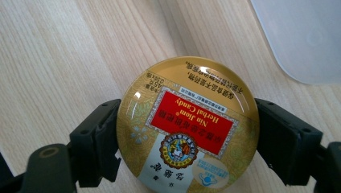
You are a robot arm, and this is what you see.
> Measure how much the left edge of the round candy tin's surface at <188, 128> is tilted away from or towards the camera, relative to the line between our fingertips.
0°
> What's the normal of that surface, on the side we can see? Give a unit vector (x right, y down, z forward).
(0.00, 0.06, -1.00)
